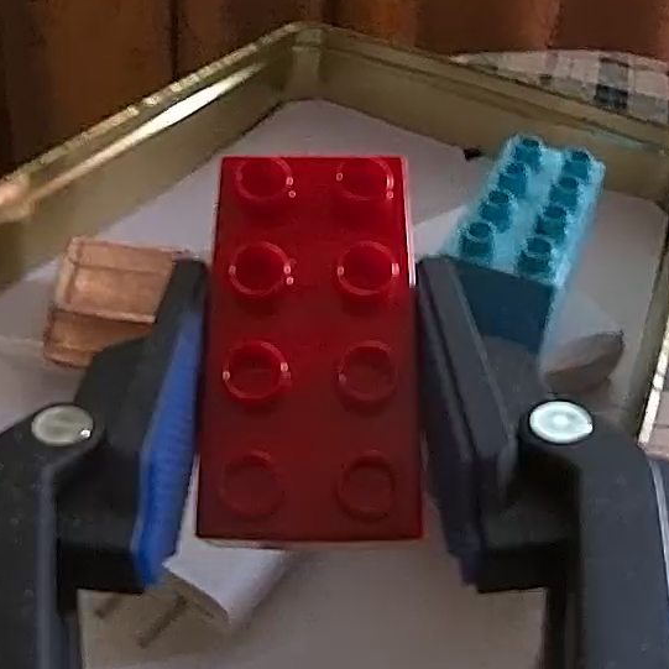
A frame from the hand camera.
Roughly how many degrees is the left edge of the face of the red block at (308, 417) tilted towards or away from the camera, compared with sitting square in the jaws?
away by 1°
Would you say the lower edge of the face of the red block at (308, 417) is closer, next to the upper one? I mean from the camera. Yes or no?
yes
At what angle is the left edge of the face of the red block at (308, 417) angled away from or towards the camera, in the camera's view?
0°
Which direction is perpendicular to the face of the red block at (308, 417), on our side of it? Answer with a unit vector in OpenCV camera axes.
x=0.03, y=-0.28, z=-0.96
